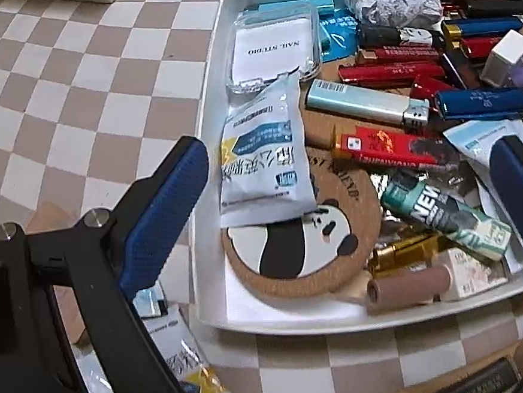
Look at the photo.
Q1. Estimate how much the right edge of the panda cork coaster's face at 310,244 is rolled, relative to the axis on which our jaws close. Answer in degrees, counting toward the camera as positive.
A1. 15

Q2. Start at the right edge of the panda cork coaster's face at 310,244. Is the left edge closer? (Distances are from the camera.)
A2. Nope

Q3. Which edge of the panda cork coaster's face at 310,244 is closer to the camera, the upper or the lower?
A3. Lower

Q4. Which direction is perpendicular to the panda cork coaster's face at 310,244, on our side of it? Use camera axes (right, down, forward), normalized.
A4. x=-0.41, y=-0.39, z=-0.82

